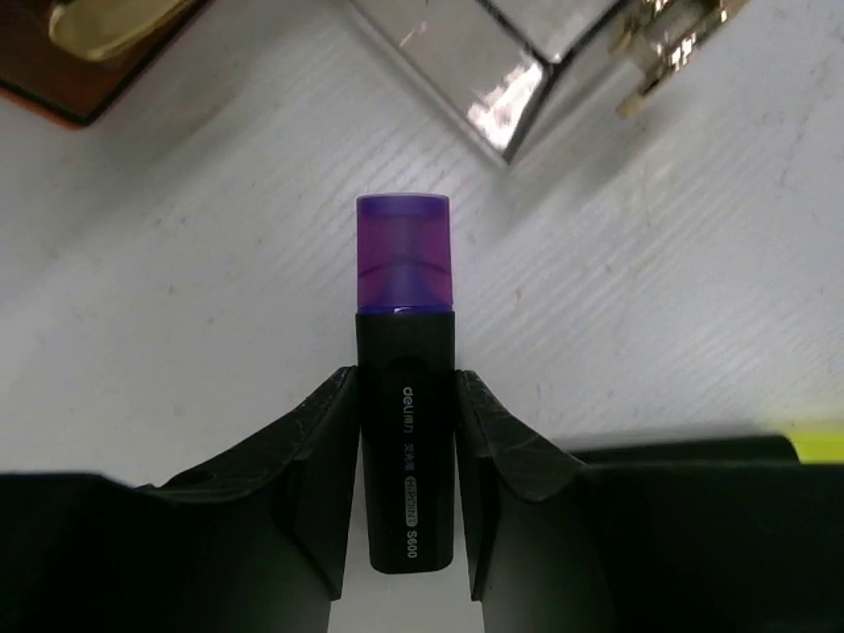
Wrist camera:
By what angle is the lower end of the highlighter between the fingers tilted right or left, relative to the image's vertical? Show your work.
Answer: Ends: lower x=404, y=573; upper x=408, y=194
Result: 1 degree left
